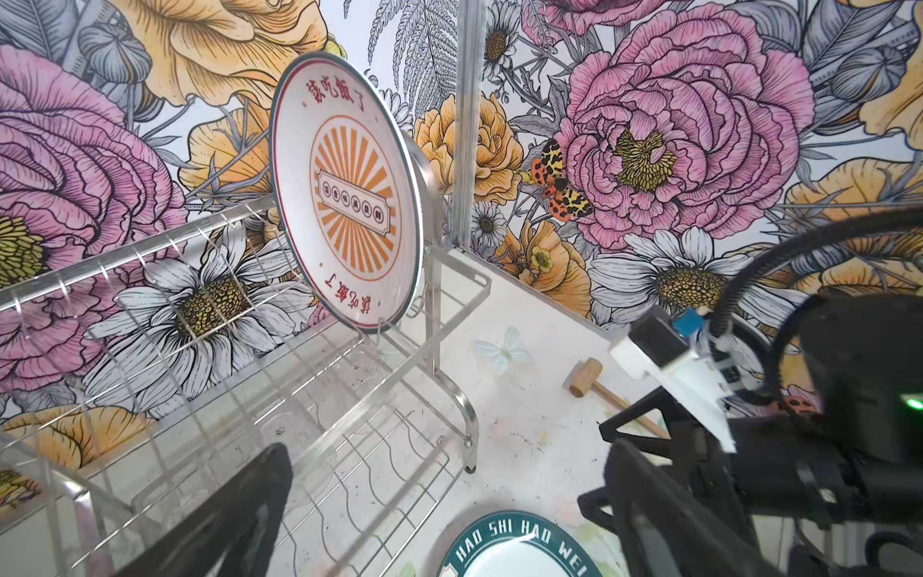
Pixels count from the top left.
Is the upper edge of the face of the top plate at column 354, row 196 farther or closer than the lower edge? Closer
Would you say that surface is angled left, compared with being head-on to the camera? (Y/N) Y
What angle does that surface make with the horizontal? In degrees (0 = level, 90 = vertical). 80°
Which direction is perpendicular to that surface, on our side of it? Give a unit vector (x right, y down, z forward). x=-0.61, y=0.35, z=-0.71
